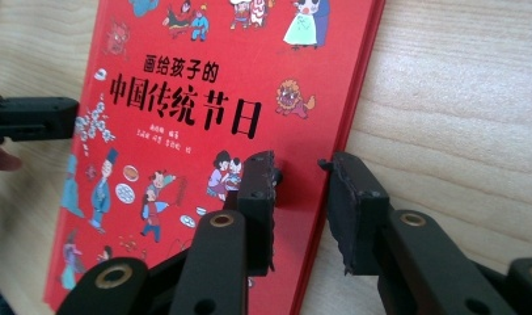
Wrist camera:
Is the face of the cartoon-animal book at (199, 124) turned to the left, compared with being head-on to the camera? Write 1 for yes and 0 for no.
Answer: 1
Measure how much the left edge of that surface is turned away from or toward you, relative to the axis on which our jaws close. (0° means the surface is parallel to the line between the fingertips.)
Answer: away from me by 27°
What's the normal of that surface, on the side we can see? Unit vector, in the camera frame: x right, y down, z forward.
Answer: [-0.48, -0.04, -0.87]
